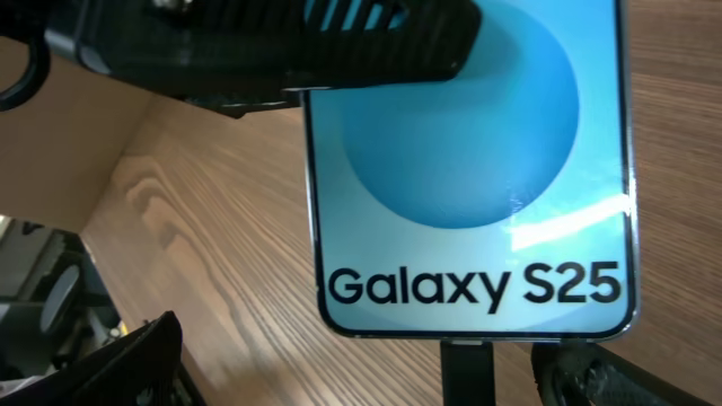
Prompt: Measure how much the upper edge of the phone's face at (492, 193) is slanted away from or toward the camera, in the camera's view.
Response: toward the camera by 5°

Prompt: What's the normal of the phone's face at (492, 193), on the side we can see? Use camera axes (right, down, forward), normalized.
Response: x=-0.20, y=0.11, z=-0.97

